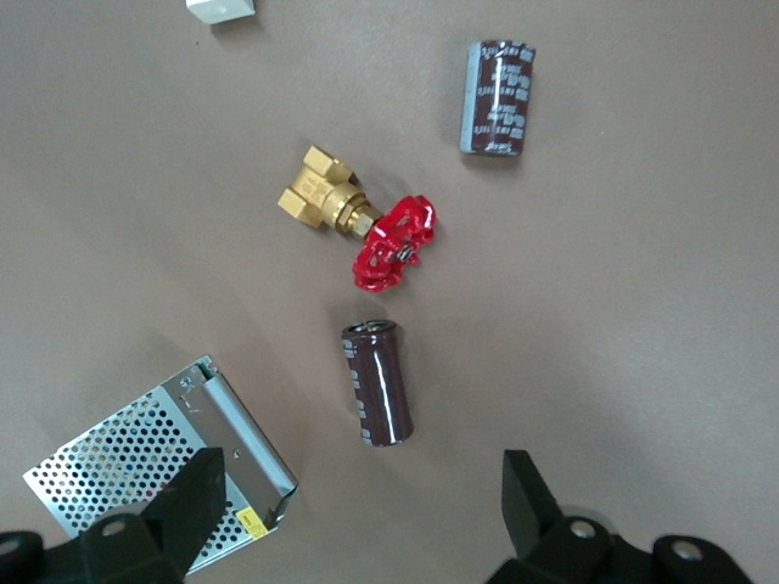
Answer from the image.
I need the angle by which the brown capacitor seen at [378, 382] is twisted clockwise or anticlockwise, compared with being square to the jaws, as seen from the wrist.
9° anticlockwise.

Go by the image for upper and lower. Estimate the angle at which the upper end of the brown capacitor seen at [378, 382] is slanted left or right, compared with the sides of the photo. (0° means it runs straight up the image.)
11° left.

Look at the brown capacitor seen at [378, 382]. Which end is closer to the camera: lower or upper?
Upper.

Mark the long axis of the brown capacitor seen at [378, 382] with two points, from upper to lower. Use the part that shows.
[366, 321] and [390, 445]

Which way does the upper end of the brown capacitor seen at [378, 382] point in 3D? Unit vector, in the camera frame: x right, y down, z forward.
[-0.18, -0.97, -0.14]

